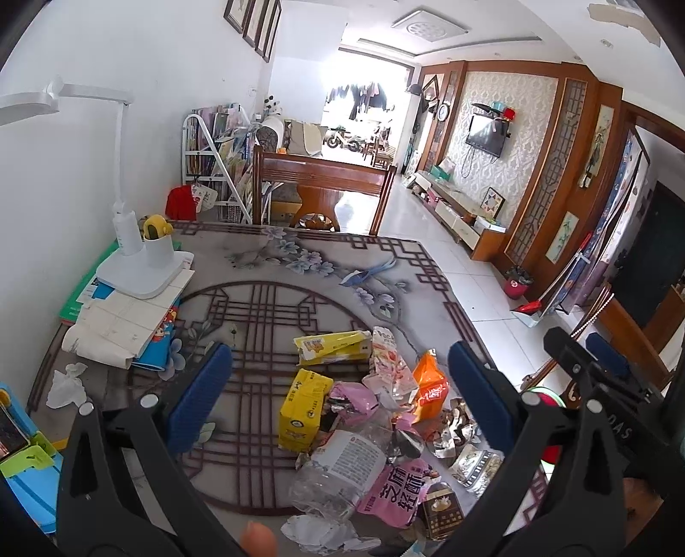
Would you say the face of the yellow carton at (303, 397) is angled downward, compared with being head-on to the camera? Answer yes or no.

no

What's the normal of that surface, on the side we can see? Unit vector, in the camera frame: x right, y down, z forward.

x=0.20, y=-0.77, z=-0.60

